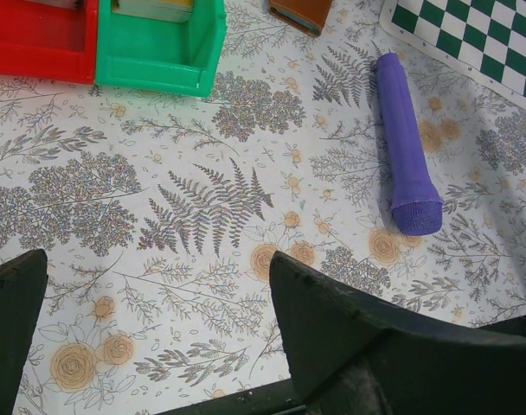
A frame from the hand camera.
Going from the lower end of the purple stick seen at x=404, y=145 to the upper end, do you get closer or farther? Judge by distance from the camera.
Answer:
farther
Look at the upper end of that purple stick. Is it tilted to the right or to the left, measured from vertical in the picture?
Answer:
left
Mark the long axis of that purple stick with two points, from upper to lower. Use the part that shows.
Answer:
x=384, y=55 and x=423, y=234
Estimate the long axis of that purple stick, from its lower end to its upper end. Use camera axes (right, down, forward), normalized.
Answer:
[-0.05, -0.93, 0.37]
